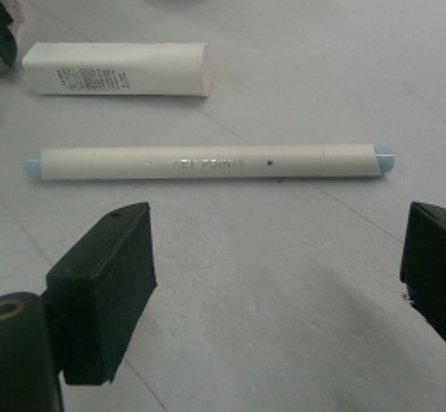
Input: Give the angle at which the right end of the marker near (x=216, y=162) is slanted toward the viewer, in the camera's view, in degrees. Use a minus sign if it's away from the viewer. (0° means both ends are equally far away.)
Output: 6
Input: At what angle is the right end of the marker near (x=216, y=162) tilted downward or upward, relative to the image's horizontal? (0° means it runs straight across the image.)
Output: 1 degree up
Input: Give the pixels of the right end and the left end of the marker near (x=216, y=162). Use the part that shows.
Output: (x=393, y=159) and (x=26, y=165)
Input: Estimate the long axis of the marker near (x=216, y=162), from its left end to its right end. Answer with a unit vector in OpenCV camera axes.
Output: x=1.00, y=-0.02, z=-0.06
